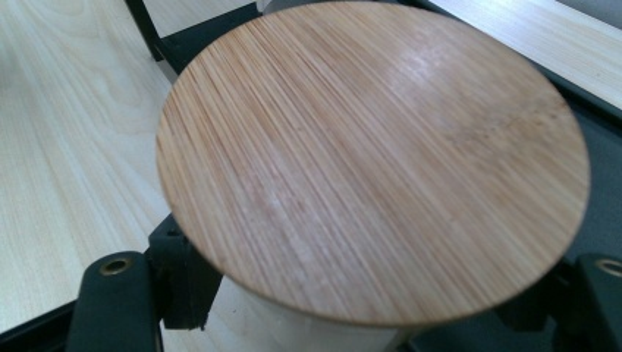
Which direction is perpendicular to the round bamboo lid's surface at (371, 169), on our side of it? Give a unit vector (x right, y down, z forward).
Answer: [-0.01, -0.51, -0.86]
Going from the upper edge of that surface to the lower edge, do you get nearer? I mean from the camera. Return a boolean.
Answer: True
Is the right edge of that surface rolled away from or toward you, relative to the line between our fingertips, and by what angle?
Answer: 1 degree toward.
